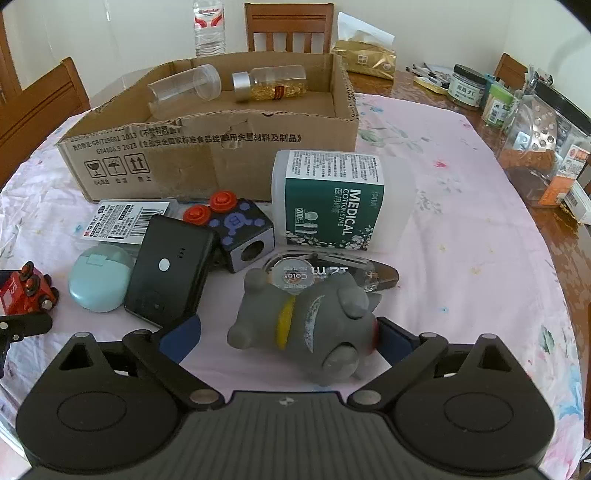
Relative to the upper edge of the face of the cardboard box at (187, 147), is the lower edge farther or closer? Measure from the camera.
farther
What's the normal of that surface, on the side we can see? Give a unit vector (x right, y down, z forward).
(-0.06, 0.77, -0.64)
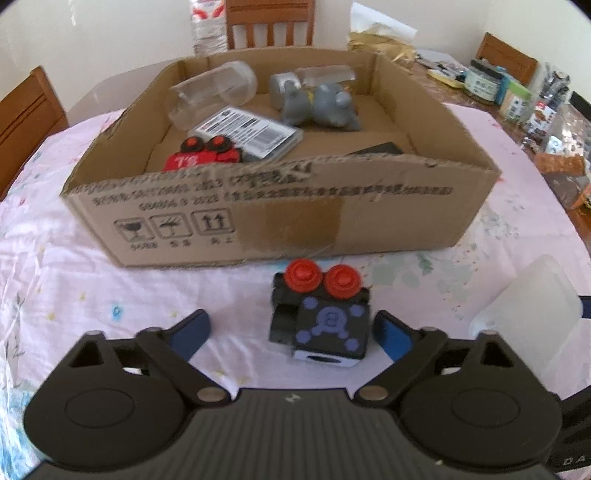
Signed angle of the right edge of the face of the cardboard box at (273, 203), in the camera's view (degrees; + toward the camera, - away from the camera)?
-2
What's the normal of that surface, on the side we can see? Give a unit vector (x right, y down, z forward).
(0.08, 0.79, -0.61)
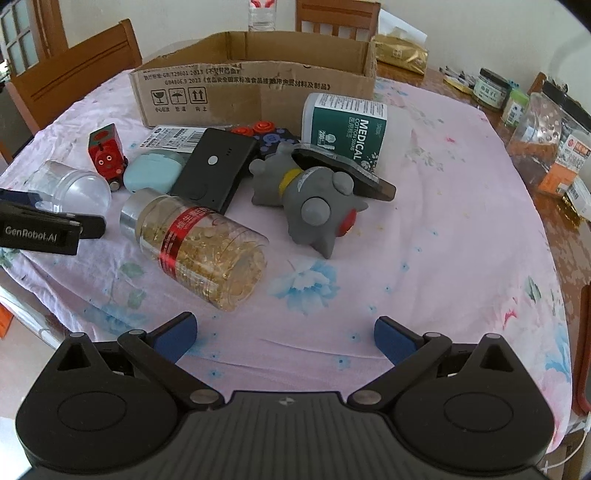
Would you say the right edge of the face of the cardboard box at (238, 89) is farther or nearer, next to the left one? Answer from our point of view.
nearer
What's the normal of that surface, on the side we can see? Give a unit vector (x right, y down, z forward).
(-0.22, 0.77, -0.60)
